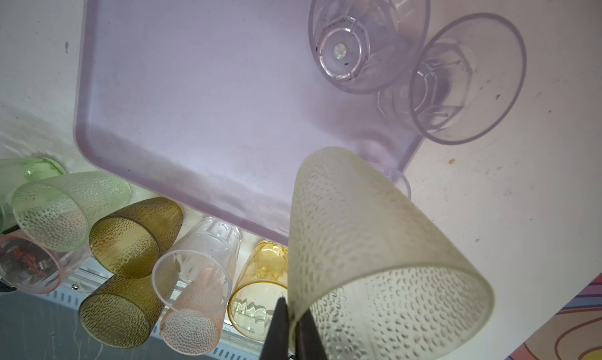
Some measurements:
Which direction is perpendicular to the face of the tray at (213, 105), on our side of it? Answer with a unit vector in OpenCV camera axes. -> x=0.05, y=0.31, z=-0.95
